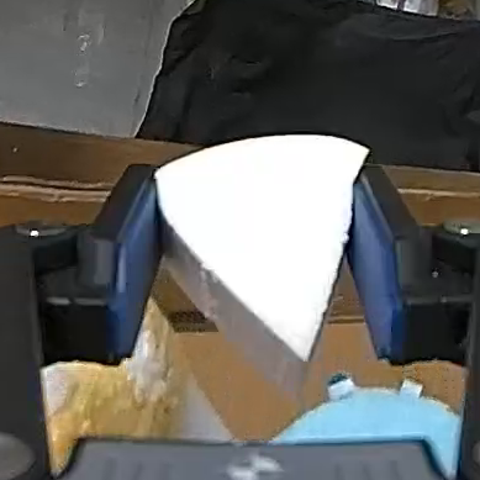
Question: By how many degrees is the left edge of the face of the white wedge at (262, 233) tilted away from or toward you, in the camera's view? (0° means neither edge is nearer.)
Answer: Away by 6°.

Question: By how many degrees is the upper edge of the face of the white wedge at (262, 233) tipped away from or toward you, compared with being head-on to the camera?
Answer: Away by 45°.

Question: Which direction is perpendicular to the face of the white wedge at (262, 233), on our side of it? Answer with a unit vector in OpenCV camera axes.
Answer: x=-0.09, y=-0.70, z=-0.71

